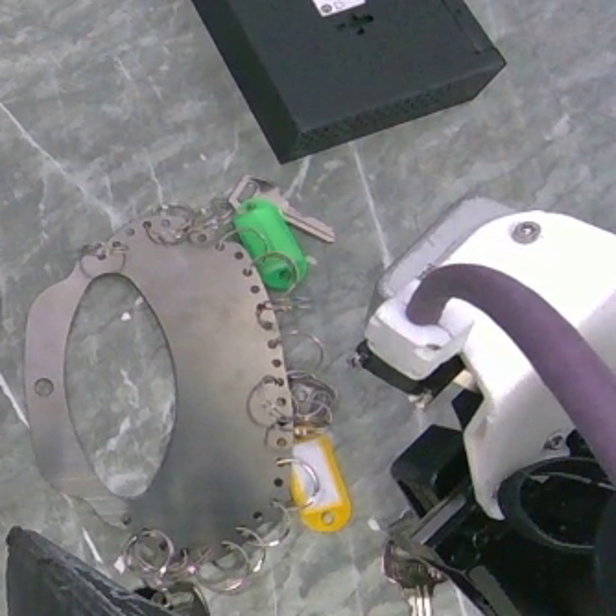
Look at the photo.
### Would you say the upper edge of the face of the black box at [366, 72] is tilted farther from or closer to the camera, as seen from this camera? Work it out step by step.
Normal (right, down, forward): x=0.36, y=-0.39, z=-0.85
Result: farther from the camera

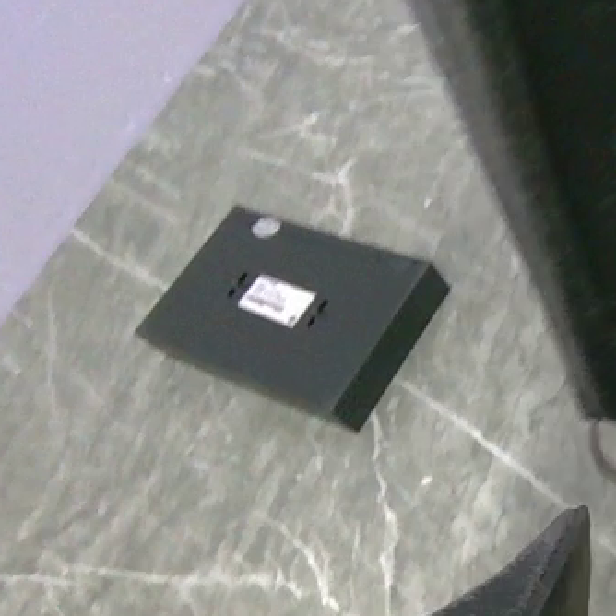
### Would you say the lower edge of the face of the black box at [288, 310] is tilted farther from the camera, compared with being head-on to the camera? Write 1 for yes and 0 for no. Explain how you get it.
Normal (right, down, forward): x=-0.54, y=-0.54, z=-0.65
Result: 0

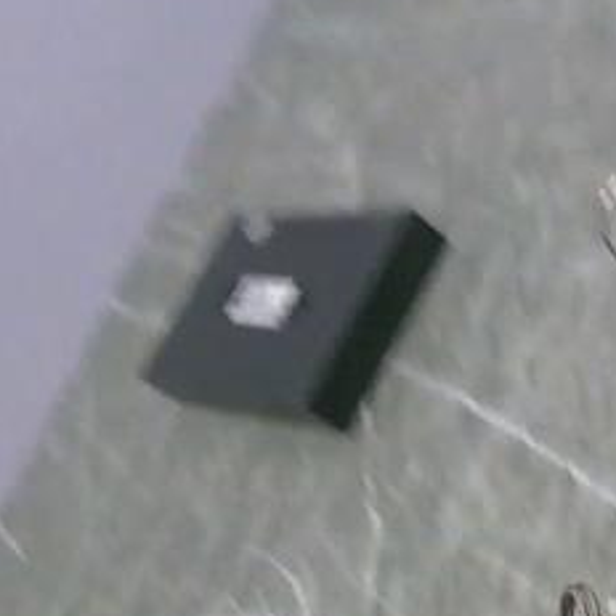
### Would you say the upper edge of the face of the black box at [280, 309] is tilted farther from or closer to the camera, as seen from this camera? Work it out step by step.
Normal (right, down, forward): x=-0.72, y=-0.53, z=-0.45
Result: farther from the camera

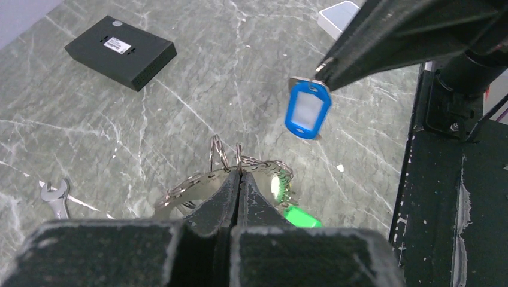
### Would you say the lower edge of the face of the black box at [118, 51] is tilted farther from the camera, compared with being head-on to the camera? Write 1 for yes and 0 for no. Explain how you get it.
Normal (right, down, forward): x=-0.03, y=-0.49, z=-0.87
Result: 0

